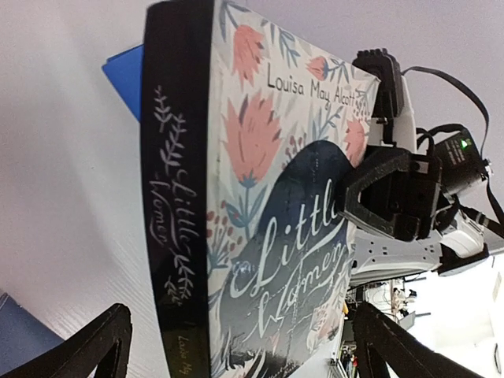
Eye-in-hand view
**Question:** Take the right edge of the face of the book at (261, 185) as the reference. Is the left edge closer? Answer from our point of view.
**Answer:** yep

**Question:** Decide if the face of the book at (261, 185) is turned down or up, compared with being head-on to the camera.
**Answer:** down

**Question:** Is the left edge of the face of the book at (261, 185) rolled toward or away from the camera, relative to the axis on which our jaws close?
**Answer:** toward

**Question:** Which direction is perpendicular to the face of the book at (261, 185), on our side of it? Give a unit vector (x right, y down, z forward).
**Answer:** [0.76, 0.19, -0.62]

